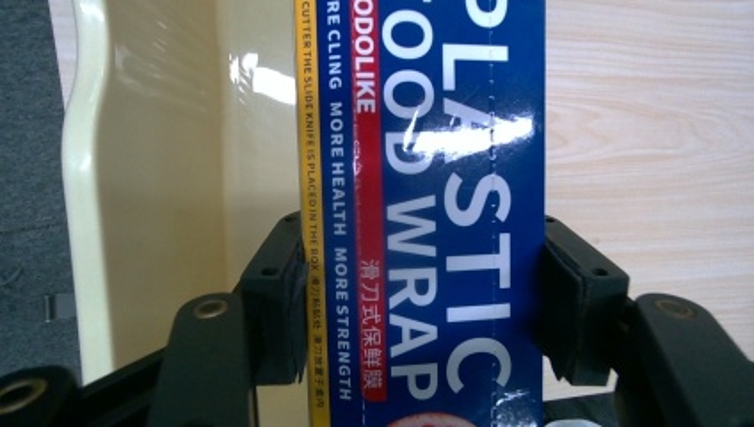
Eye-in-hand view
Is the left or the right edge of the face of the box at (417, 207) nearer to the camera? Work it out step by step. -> Normal (right, down, forward): [0.10, 0.06, -0.99]
Result: left
